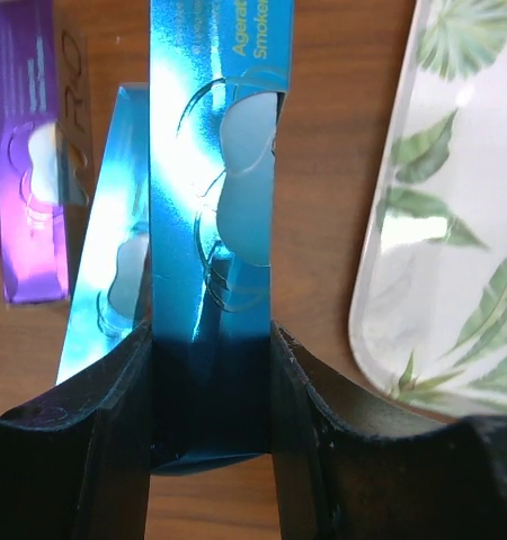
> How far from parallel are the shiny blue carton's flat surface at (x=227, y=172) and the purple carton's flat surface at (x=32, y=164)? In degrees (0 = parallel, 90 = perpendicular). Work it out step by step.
Normal (right, down, forward): (0.10, 0.08, -0.99)
Other normal: (0.01, -0.09, -1.00)
Result: 11 degrees
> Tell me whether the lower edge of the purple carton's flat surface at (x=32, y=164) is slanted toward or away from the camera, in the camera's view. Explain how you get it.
Normal (right, down, forward): (0.01, -0.09, -1.00)
Result: Toward
